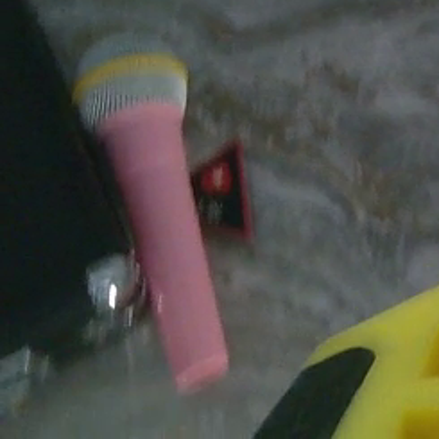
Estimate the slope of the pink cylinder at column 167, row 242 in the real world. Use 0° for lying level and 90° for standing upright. 5 degrees
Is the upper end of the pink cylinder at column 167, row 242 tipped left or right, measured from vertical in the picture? Left
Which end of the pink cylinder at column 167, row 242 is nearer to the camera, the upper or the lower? The lower end
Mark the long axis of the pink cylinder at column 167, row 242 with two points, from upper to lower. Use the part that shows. column 131, row 106 and column 204, row 385
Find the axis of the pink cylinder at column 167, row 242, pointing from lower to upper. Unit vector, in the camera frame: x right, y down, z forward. [-0.30, -0.91, 0.29]
